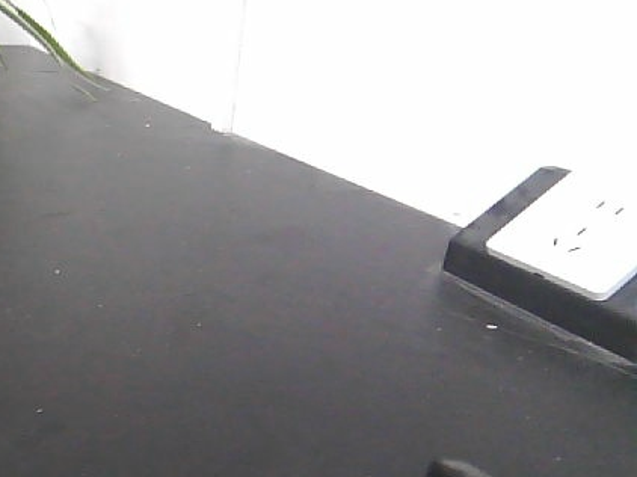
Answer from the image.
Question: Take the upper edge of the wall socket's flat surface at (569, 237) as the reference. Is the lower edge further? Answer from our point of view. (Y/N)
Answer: N

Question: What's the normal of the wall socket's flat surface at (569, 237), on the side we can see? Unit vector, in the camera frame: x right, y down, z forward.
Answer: x=-0.25, y=-0.75, z=-0.61

